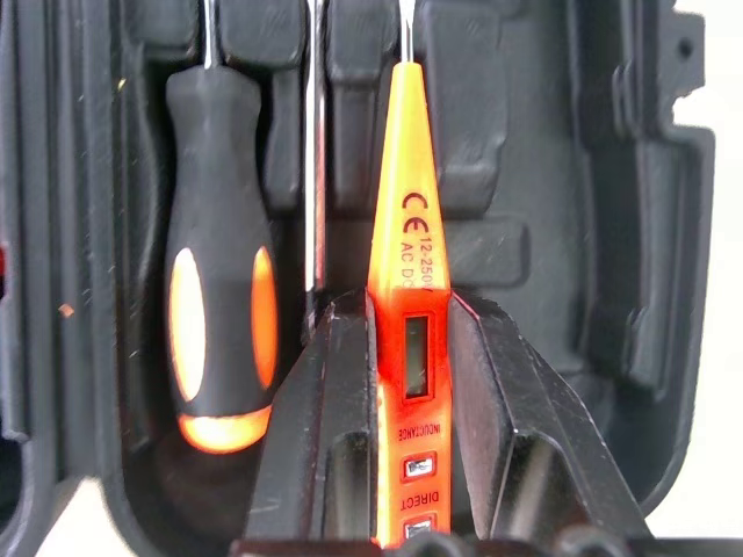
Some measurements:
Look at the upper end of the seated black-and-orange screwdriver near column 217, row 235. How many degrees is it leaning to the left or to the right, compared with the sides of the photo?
0°

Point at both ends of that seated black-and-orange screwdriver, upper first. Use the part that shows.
column 217, row 1 and column 220, row 452

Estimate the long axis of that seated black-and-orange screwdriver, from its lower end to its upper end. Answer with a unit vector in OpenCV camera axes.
[-0.03, -1.00, 0.05]

